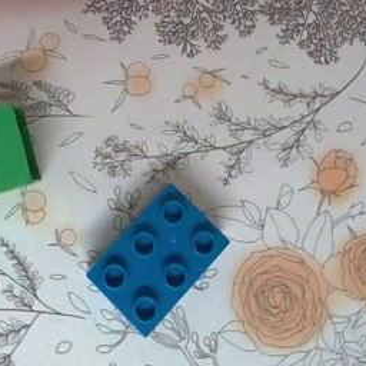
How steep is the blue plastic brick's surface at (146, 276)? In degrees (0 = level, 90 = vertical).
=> 0 deg
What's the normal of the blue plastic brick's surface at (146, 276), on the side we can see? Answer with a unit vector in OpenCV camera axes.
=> (0.13, 0.03, -0.99)
